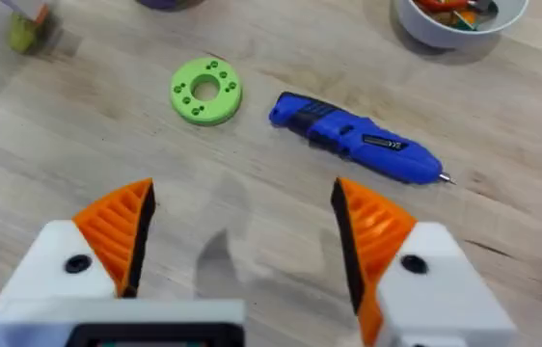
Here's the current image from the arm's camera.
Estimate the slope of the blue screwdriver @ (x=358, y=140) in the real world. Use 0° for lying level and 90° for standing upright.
2 degrees

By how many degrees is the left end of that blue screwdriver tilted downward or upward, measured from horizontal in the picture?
25 degrees up

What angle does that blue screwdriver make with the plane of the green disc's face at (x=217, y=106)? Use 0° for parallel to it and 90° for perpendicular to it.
2 degrees

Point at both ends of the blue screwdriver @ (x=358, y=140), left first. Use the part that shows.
(x=275, y=102) and (x=454, y=184)

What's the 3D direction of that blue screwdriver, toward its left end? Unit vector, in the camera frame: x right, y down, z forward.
(-0.89, -0.45, 0.08)

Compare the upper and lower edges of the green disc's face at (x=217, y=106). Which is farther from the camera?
upper

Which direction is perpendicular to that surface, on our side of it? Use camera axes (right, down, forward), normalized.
(0.07, -0.24, -0.97)

